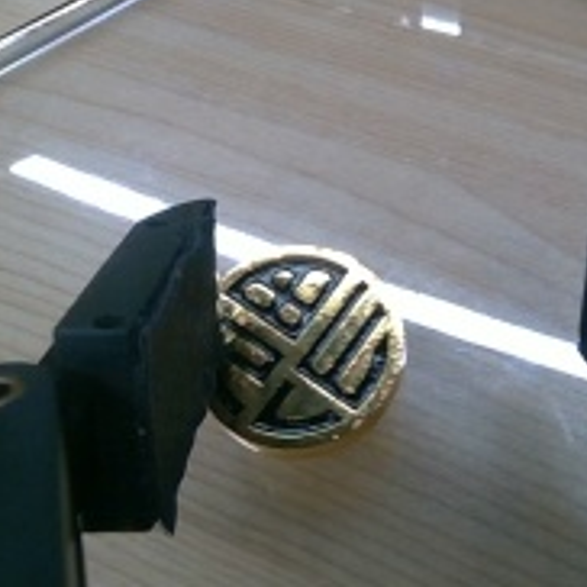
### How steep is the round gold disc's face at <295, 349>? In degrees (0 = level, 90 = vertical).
3°

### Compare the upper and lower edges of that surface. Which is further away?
upper

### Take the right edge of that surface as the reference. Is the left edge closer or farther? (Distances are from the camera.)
farther

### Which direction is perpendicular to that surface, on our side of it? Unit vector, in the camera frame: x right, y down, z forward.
x=-0.16, y=-0.37, z=-0.91

